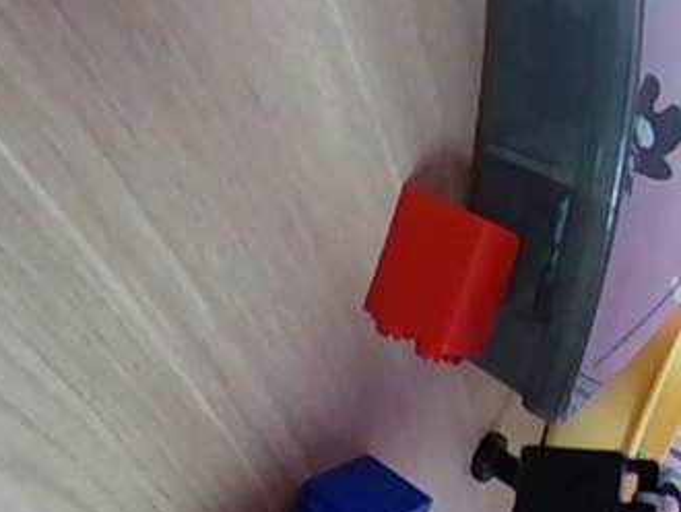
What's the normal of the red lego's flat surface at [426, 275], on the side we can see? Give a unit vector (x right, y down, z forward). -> (-0.53, -0.13, -0.84)
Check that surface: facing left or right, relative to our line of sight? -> left
